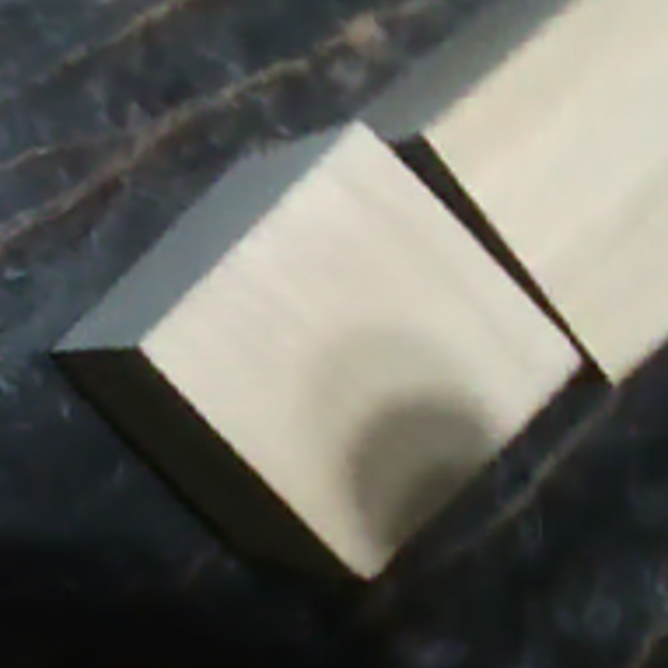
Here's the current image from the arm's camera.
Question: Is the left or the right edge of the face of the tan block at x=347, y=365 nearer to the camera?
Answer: Left.

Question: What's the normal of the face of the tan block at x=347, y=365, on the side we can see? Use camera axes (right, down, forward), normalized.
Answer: (0.43, -0.02, -0.90)

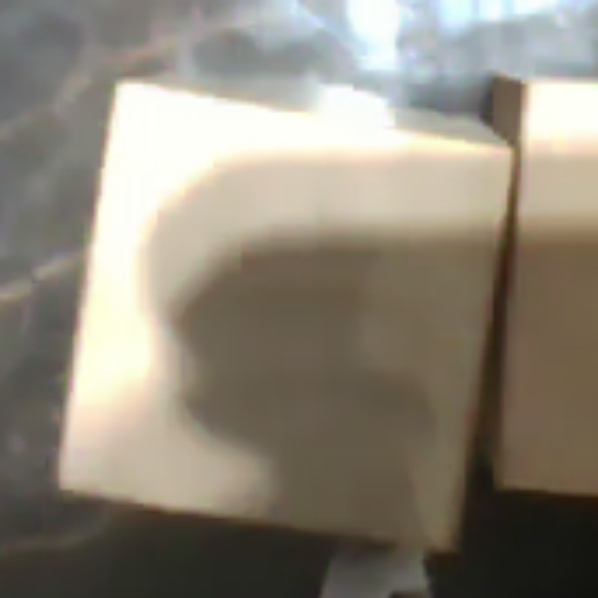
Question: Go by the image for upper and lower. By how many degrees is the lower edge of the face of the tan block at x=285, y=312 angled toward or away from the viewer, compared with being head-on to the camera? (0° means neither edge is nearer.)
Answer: Away by 10 deg.

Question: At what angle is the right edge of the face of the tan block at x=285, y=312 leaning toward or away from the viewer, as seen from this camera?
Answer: Toward by 4 deg.

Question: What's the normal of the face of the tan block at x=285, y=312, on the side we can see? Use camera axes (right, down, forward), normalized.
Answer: (-0.06, 0.16, -0.99)

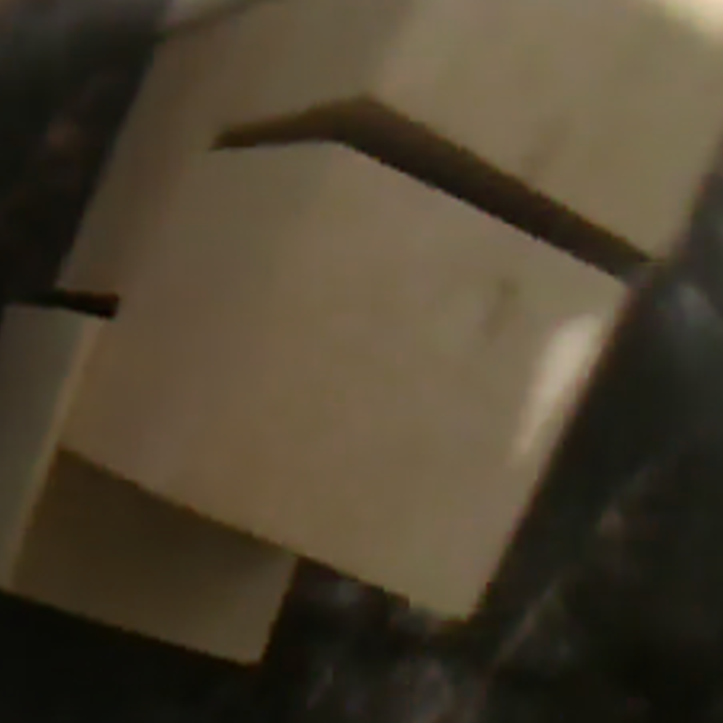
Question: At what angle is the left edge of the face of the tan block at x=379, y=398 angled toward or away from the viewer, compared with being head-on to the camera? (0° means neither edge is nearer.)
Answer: Toward by 26 deg.

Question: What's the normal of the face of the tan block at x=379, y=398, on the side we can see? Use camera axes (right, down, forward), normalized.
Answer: (0.42, 0.07, -0.90)

